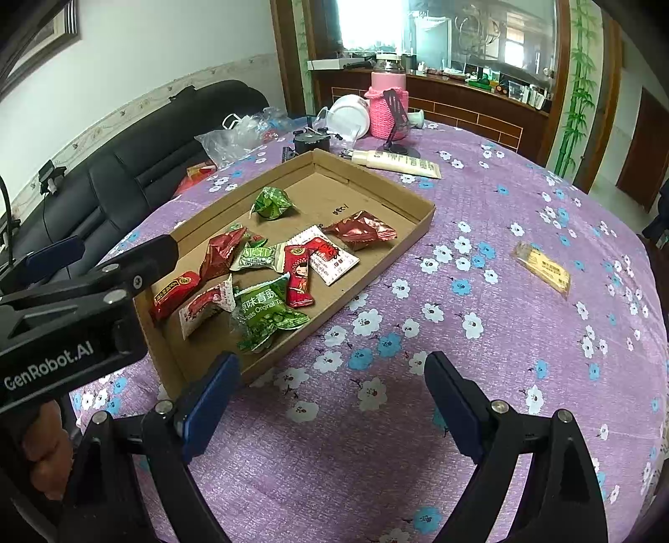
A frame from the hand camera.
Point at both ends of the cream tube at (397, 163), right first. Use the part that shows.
(442, 172) and (351, 156)
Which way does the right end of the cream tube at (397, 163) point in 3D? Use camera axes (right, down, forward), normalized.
[0.97, 0.18, -0.14]
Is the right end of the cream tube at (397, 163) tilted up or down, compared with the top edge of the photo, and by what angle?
Down by 10 degrees.
